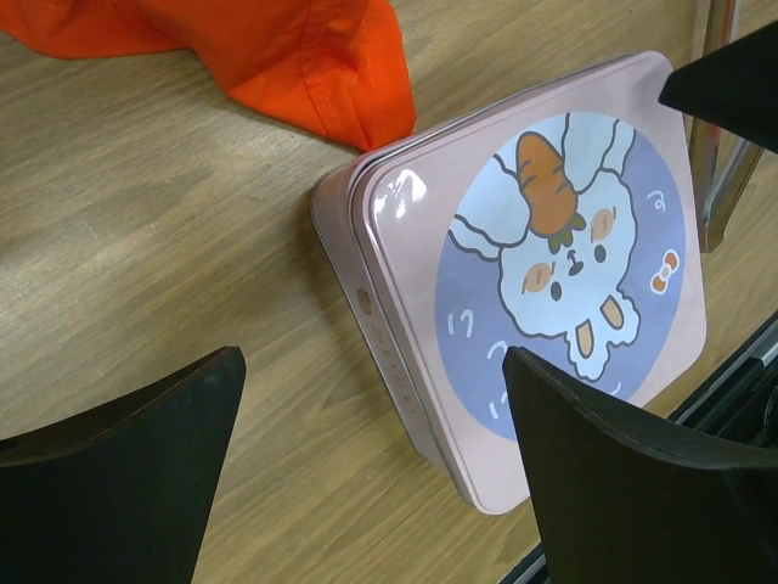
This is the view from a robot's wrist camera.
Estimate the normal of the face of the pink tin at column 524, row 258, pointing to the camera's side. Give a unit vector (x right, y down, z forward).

(0.42, 0.17, -0.89)

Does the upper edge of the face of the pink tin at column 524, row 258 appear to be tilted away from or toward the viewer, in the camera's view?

toward

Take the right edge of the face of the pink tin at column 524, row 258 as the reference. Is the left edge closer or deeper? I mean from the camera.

closer

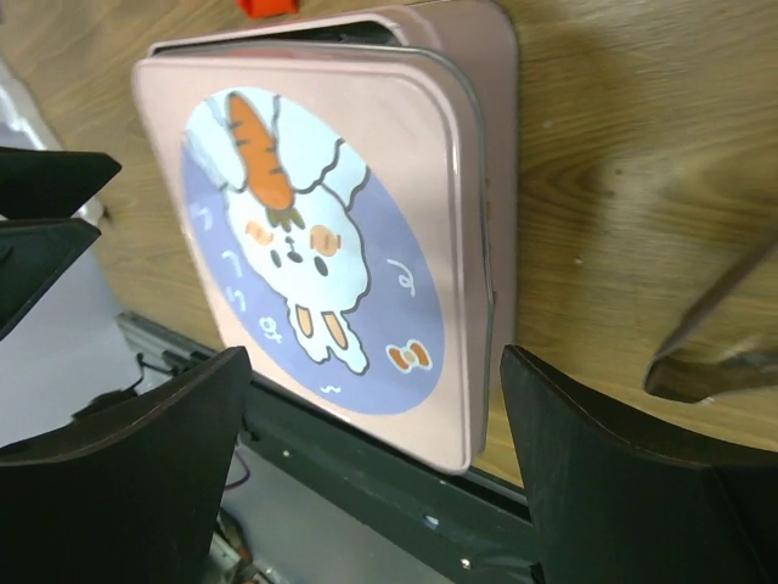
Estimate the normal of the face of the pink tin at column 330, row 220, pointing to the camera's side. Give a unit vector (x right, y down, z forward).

(-0.62, 0.50, -0.61)

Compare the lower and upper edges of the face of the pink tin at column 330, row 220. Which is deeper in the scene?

lower

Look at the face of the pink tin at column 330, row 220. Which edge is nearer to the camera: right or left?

right

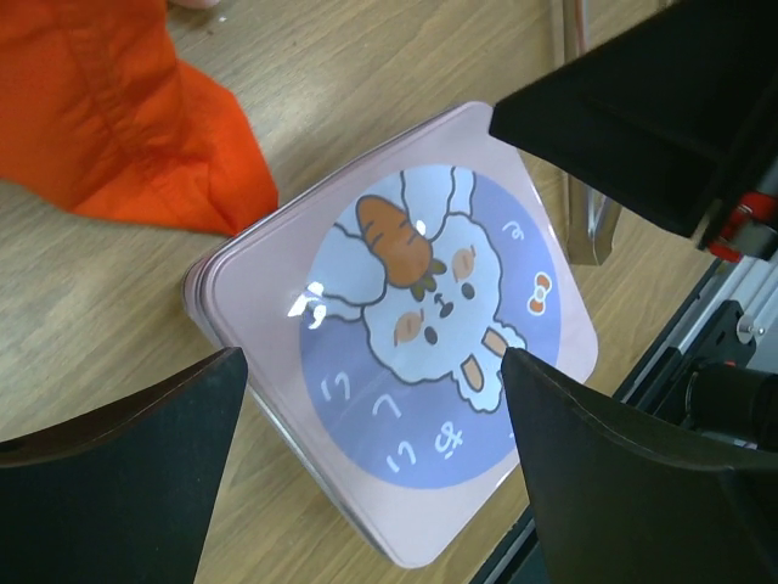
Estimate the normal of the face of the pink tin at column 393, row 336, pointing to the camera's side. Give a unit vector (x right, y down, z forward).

(0.48, 0.06, -0.88)

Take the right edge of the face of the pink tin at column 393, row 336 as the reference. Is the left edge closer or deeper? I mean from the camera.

closer

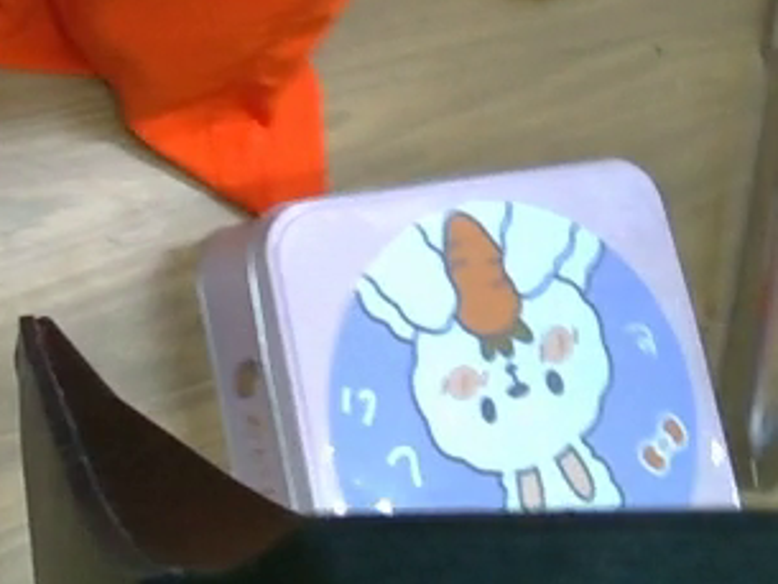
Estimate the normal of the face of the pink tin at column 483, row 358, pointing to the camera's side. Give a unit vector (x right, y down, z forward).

(0.59, -0.10, -0.80)

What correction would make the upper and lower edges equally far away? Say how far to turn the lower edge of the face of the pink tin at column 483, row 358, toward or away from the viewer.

turn it away from the viewer by 4 degrees

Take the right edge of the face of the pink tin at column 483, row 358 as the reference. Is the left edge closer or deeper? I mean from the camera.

closer

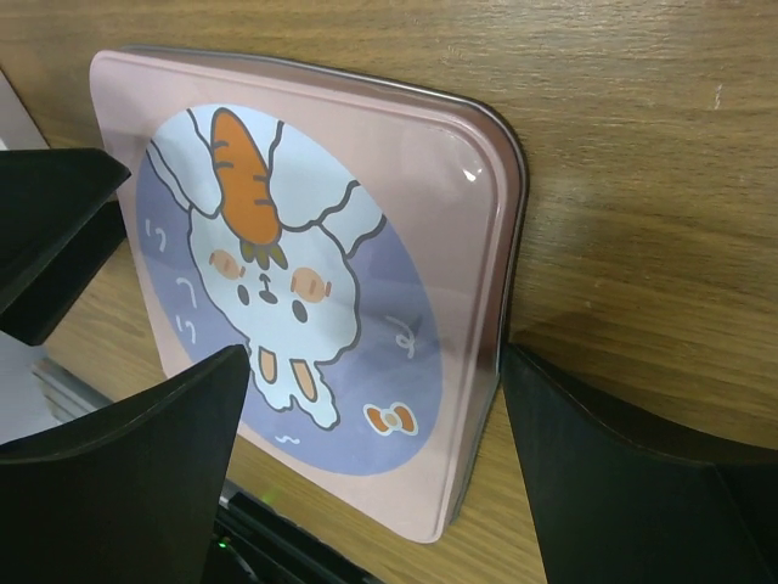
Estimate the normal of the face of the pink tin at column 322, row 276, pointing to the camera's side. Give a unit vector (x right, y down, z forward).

(-0.53, 0.43, -0.73)

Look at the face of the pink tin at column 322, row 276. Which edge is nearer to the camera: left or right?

right

